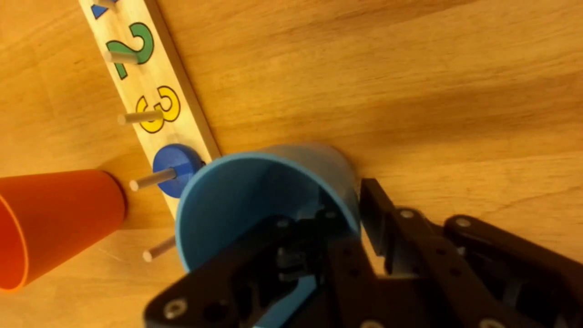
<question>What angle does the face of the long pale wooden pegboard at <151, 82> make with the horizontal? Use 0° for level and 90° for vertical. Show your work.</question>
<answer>Normal (right, down, forward): [-0.38, 0.19, -0.90]
Up: [-0.40, 0.20, -0.89]
Result: 1 degree.</answer>
